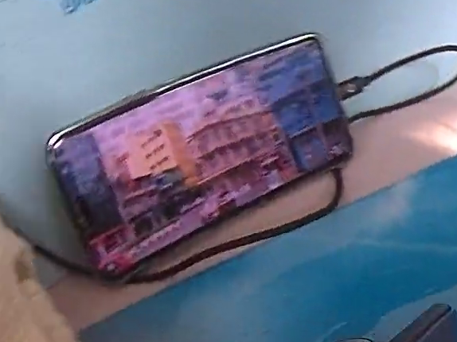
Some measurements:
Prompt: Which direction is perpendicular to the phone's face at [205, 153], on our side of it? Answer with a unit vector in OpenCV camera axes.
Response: (0.28, 0.03, -0.96)

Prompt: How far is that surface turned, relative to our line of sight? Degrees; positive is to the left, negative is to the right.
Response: -14

